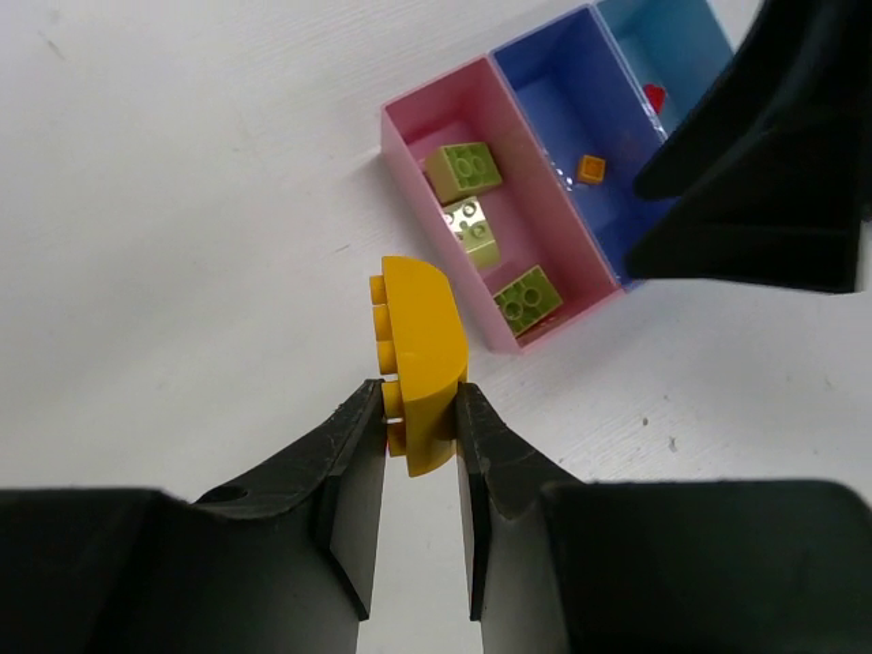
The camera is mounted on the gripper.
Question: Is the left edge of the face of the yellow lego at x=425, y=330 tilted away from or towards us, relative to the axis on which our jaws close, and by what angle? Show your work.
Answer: Normal (right, down, forward): [0.07, -0.74, -0.67]
Line between the fingertips: [1.00, -0.01, -0.01]
Result: 5° towards us

